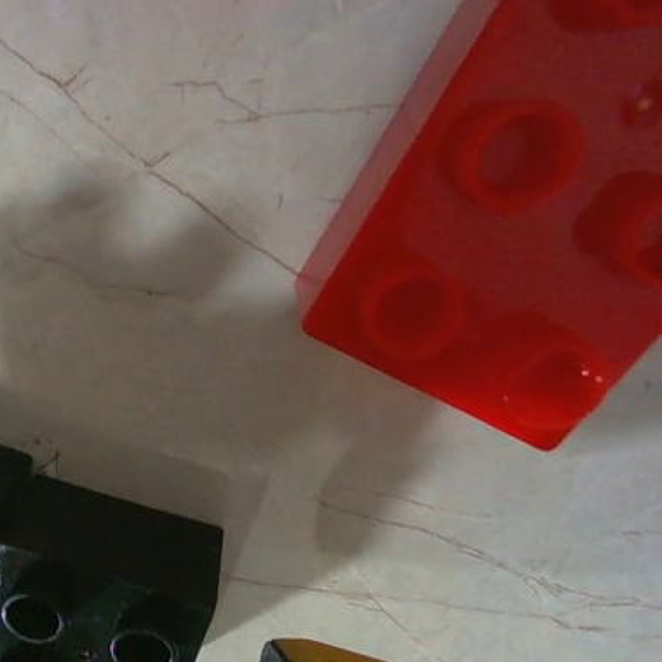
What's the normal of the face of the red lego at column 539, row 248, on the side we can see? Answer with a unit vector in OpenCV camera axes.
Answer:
x=0.00, y=0.29, z=-0.96
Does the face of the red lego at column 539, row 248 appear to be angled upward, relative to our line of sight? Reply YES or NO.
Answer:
NO
